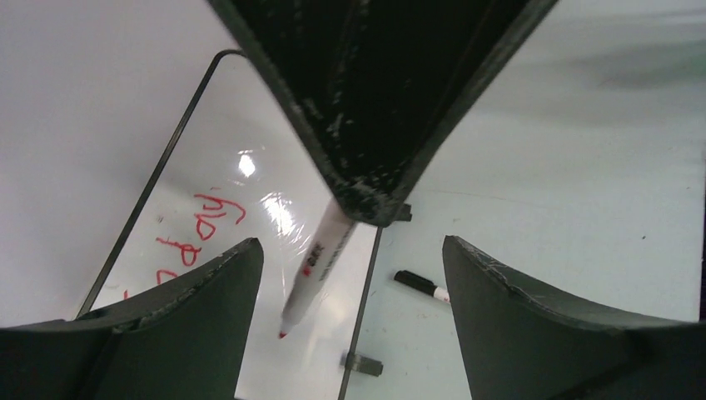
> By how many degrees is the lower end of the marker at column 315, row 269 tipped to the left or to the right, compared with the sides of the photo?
to the left by 26°
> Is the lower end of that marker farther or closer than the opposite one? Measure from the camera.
farther
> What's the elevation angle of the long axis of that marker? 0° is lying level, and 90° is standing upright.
41°
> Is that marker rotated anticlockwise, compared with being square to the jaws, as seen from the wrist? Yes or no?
no
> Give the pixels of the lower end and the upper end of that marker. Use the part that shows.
column 280, row 338 and column 346, row 205
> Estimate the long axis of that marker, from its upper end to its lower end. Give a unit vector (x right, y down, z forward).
(-0.36, 0.71, 0.60)
